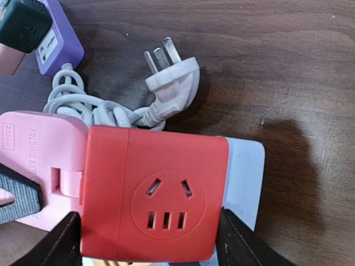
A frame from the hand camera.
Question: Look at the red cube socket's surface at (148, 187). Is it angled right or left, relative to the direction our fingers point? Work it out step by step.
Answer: Normal (right, down, forward): (0.26, -0.03, -0.96)
Fingers: (-0.12, -0.52, 0.84)
Result: right

